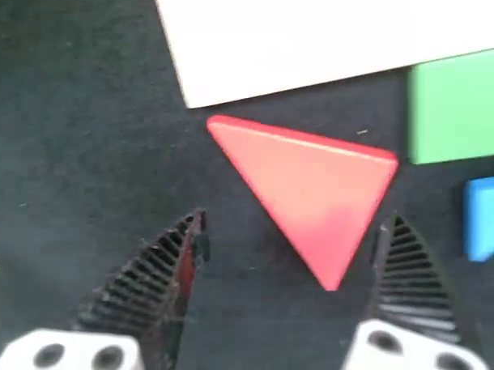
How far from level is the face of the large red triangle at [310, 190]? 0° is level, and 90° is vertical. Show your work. Normal (right, down, forward): [-0.11, 0.52, -0.85]
Up: [-0.06, 0.53, -0.85]
Result: 3°
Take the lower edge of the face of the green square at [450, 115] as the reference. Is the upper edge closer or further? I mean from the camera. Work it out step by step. Normal (right, down, forward): [-0.08, 0.52, -0.85]
Result: closer
